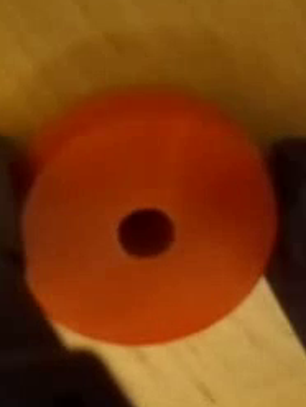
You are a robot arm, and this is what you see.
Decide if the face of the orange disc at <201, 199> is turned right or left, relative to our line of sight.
right
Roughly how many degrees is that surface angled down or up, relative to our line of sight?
17° down
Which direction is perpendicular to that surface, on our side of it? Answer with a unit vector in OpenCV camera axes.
(0.22, 0.29, -0.93)
